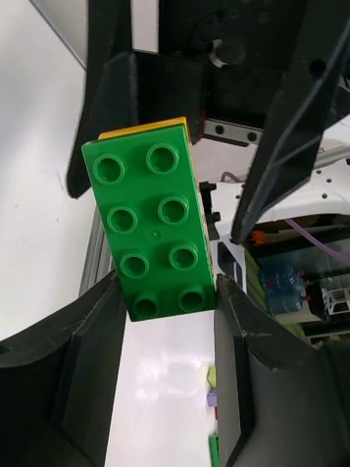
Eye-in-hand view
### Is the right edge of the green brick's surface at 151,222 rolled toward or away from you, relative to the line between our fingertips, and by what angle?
Away by 2 deg

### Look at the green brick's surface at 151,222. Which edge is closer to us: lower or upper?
Upper

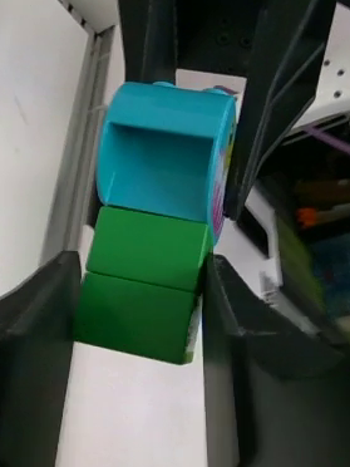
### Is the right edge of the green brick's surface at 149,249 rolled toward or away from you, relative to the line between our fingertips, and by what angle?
Toward by 6 deg

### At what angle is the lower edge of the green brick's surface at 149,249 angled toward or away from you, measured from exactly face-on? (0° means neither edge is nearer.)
Toward by 6 deg

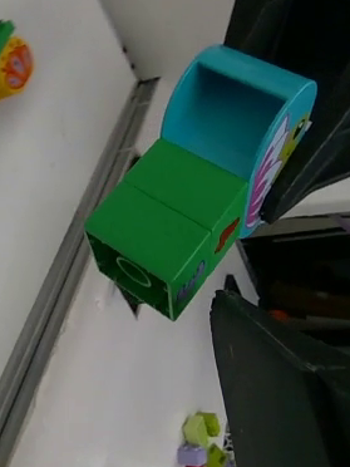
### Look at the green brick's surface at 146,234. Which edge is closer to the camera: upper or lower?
Lower

